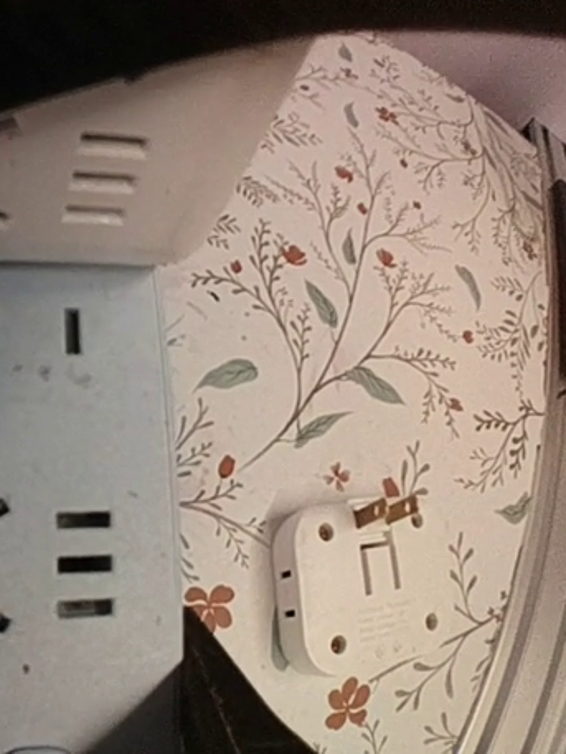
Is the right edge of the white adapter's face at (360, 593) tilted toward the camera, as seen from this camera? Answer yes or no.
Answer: No.
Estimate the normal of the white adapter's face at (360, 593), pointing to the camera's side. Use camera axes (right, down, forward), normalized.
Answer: [0.44, -0.44, -0.78]
